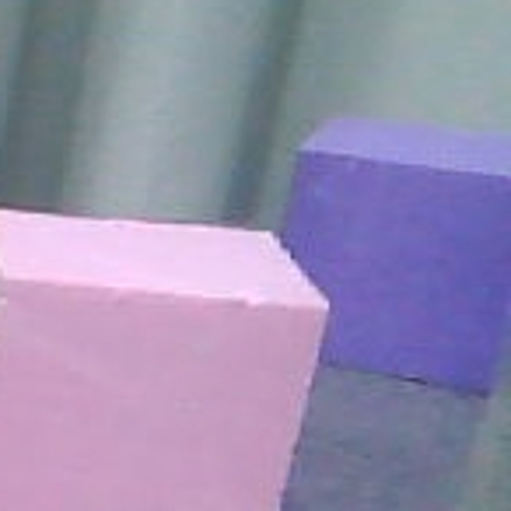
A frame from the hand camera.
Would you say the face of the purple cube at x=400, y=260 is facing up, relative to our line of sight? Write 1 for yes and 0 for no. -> 0
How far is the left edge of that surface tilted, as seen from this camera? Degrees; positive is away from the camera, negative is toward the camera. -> 6
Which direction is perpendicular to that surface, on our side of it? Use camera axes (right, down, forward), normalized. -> (-0.17, 0.22, -0.96)
